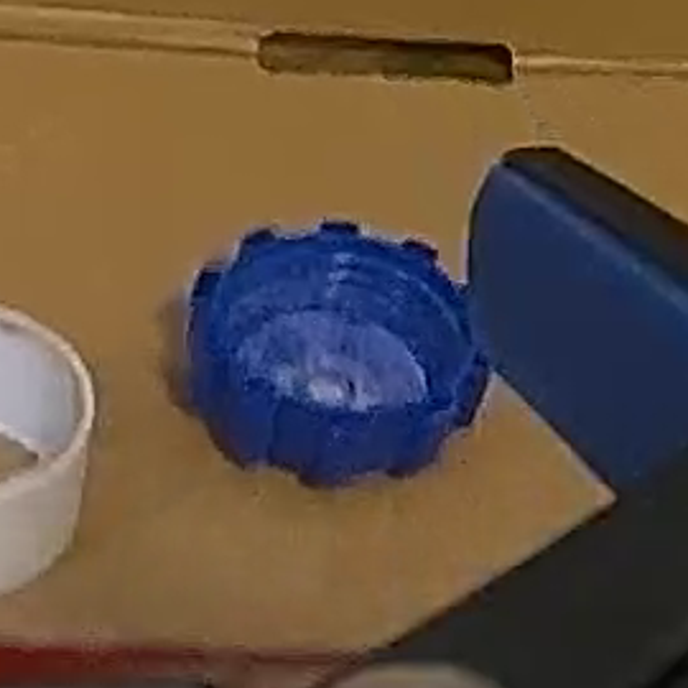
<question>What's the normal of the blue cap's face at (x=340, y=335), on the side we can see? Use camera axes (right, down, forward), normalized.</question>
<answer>[0.23, -0.68, -0.70]</answer>
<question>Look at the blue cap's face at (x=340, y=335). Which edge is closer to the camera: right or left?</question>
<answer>left</answer>
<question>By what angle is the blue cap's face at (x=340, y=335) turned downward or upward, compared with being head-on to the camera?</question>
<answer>45 deg up</answer>
